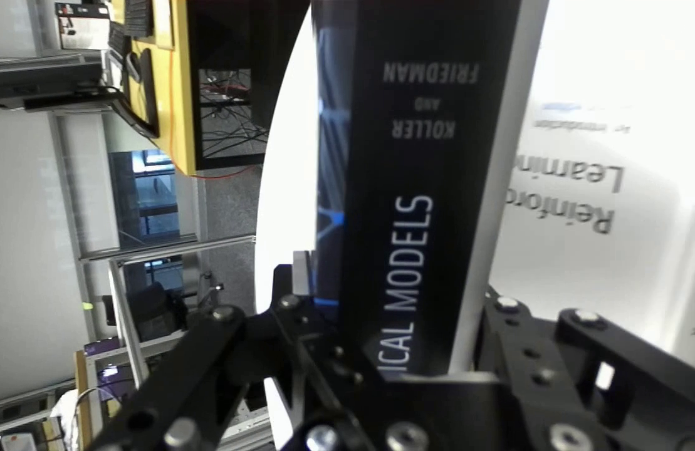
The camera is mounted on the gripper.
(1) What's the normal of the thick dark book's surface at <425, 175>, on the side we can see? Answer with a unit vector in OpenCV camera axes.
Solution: x=0.09, y=0.38, z=-0.92
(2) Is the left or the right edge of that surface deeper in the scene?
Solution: The right edge
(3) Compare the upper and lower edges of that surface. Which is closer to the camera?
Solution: The upper edge
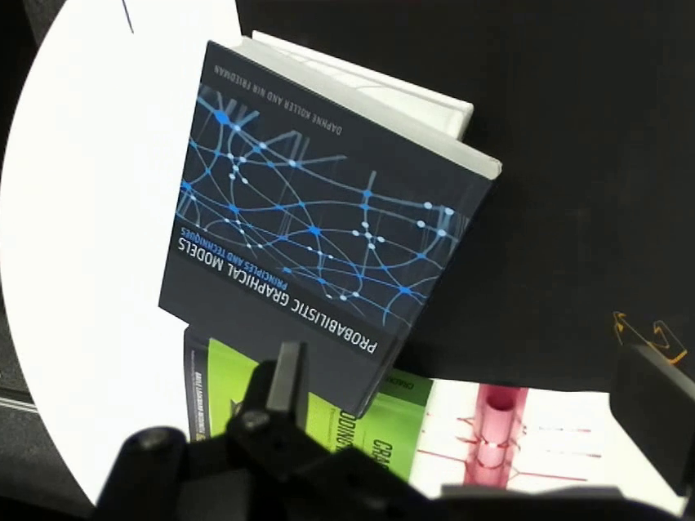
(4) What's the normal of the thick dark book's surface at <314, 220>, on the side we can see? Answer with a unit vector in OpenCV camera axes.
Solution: x=-0.37, y=0.41, z=-0.83
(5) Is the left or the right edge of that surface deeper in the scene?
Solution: The left edge
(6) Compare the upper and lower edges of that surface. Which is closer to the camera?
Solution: The upper edge
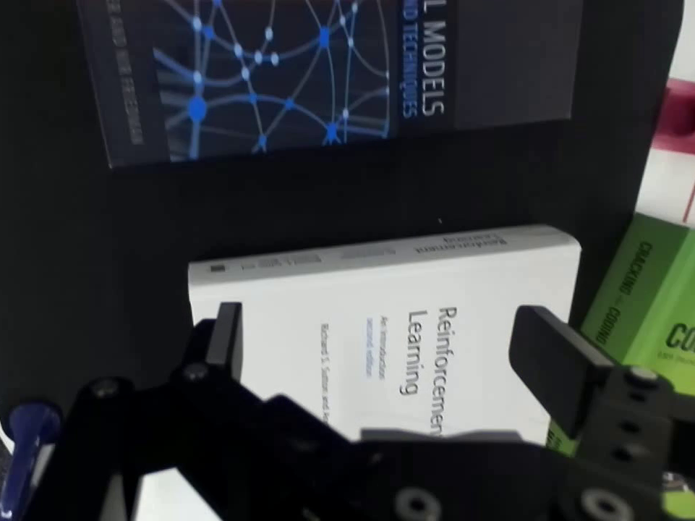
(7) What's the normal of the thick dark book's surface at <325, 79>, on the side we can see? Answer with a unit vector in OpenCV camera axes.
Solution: x=0.28, y=0.32, z=-0.91
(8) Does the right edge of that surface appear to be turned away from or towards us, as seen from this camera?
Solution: Away from us
